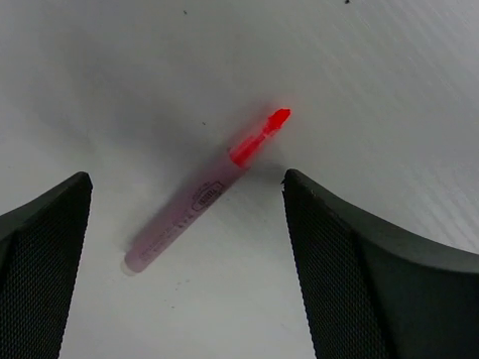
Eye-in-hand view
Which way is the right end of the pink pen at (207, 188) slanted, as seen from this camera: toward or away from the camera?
toward the camera
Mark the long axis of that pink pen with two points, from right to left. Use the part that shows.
(288, 109) and (123, 270)
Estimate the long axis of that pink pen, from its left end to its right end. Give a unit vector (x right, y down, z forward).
(0.65, -0.61, -0.47)
